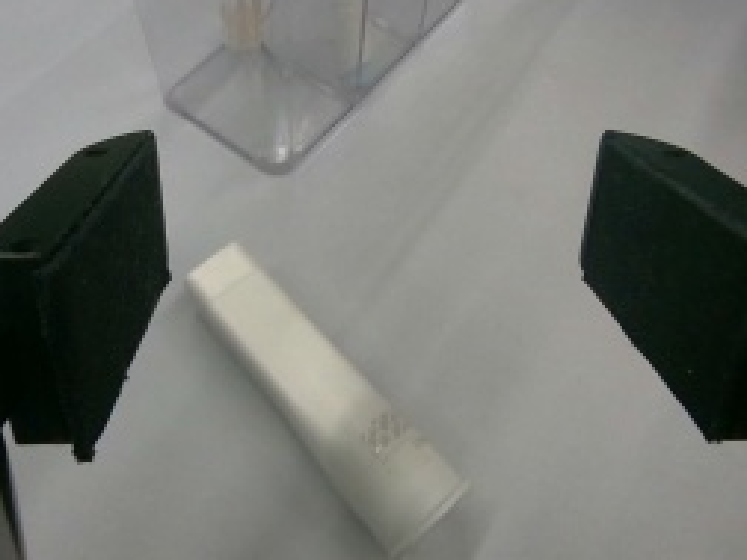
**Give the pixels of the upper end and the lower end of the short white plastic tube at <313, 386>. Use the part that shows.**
<205, 258> and <431, 526>

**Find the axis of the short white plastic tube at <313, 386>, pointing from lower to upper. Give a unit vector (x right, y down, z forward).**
(-0.67, -0.68, 0.31)

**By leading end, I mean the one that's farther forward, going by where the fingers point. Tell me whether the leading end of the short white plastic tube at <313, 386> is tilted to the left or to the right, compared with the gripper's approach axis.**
To the left.

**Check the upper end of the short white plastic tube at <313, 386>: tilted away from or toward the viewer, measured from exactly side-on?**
Away from the viewer.

